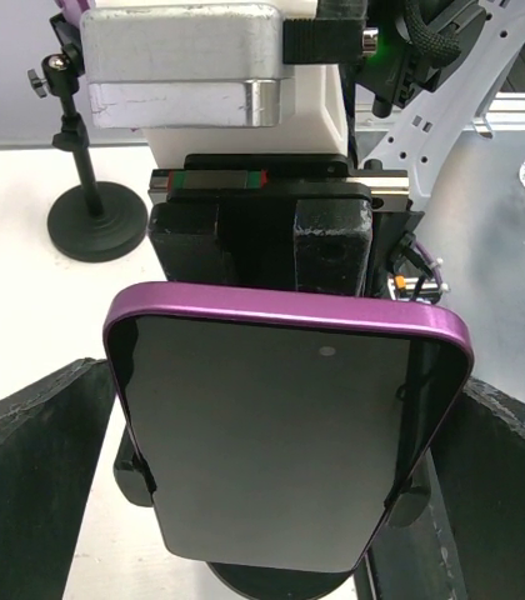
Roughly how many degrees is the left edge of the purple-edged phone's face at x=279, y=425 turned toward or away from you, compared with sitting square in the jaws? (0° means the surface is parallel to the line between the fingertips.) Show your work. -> Normal (right, down, forward): (-0.11, 0.69, -0.71)
Line between the fingertips: (1.00, 0.00, -0.02)
Result: 5 degrees away from me
